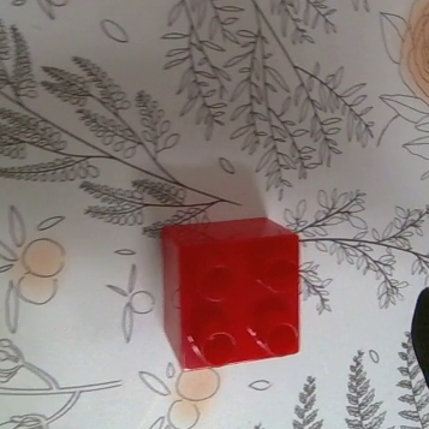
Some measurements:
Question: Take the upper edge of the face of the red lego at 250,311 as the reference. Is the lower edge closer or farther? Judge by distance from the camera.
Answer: farther

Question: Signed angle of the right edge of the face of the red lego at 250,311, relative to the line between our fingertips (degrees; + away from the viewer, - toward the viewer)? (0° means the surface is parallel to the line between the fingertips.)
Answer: 15

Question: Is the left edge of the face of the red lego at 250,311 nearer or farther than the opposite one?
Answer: nearer

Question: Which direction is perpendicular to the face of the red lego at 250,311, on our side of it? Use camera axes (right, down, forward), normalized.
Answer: x=0.33, y=0.18, z=-0.93

